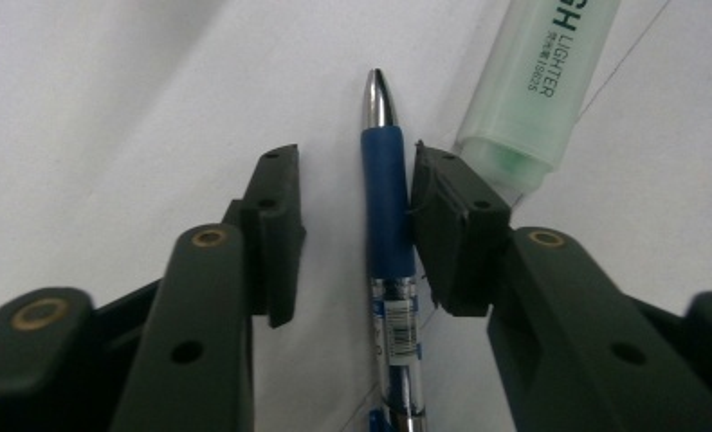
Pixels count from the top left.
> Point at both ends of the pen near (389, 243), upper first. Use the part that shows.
(375, 69) and (403, 431)
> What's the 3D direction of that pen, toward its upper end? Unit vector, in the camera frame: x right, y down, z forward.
[-0.07, -1.00, 0.03]
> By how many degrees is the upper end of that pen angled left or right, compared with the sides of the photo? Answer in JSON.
{"direction": "left", "degrees": 4}
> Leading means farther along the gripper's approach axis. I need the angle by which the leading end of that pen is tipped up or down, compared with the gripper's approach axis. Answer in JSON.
{"direction": "up", "degrees": 70}
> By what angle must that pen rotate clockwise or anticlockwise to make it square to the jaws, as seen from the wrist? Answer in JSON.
{"turn": "clockwise", "degrees": 4}
